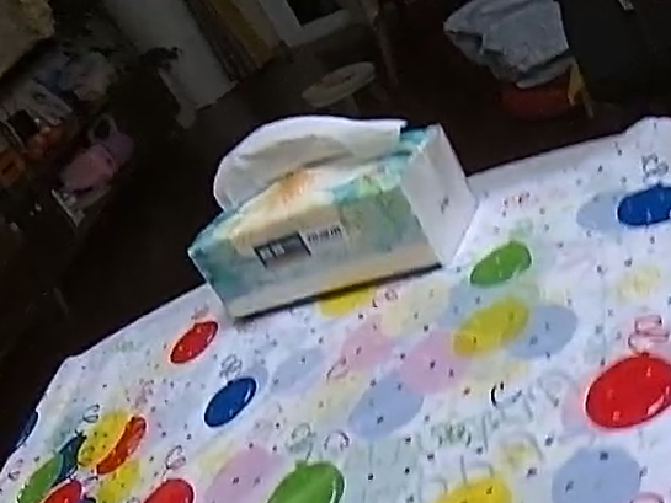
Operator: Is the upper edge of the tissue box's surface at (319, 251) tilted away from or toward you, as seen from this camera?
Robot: toward me
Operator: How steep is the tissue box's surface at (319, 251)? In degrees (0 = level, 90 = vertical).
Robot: 90 degrees
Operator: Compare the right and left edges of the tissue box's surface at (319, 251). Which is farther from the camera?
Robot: the left edge
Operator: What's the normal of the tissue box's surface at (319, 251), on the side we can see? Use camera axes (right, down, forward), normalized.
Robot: x=-0.31, y=0.56, z=-0.77
